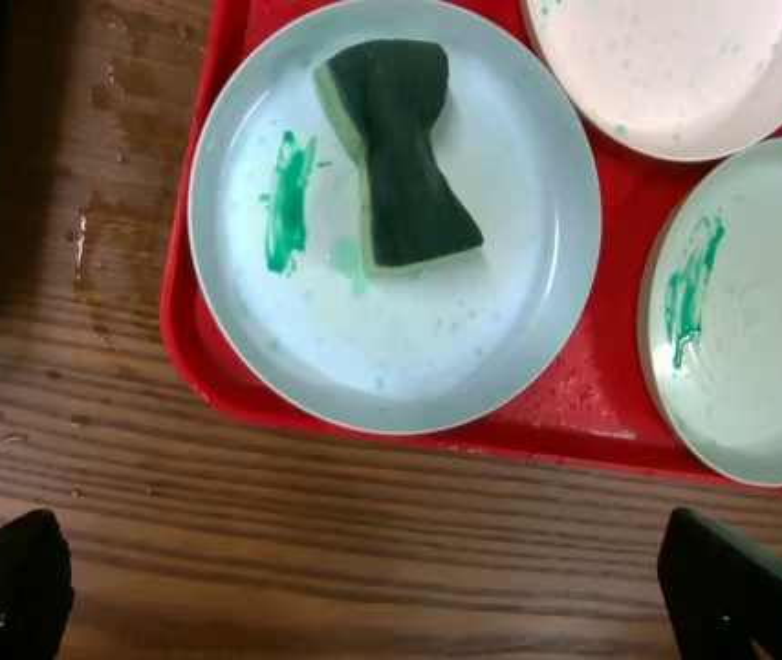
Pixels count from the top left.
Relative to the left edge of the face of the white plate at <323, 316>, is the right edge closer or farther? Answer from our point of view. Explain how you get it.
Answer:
Normal (right, down, forward): [0.30, 0.09, -0.95]
Result: Farther.
